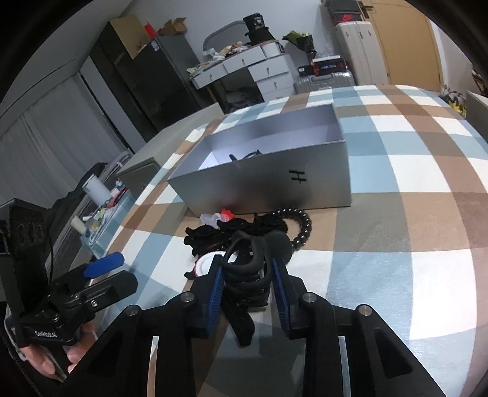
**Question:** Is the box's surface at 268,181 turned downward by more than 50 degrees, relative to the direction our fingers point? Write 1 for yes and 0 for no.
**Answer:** 0

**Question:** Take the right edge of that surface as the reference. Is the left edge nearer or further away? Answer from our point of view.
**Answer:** further away

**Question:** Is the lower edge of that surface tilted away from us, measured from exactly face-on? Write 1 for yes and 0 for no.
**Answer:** 1

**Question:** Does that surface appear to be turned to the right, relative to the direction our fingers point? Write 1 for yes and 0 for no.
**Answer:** 0

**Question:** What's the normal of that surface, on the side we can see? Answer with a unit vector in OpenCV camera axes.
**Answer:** [-0.33, 0.70, -0.63]

